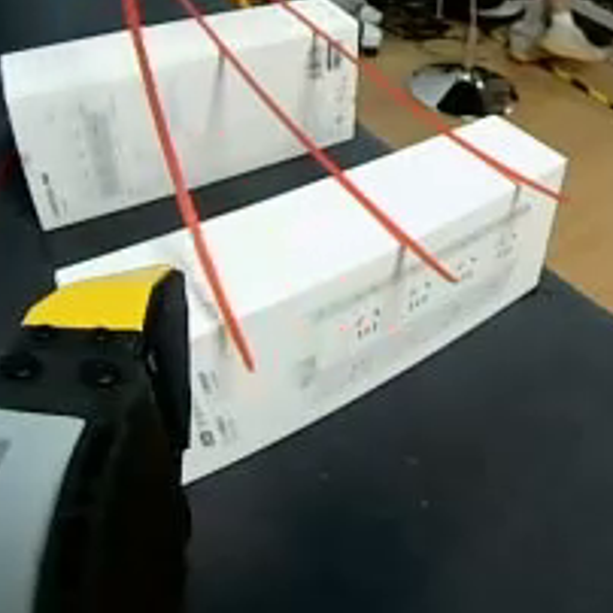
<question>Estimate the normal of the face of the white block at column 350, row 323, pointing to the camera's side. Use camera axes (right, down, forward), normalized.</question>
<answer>(0.52, 0.62, -0.58)</answer>
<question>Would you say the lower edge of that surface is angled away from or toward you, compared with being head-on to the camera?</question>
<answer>away</answer>
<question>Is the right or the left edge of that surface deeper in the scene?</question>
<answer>right</answer>
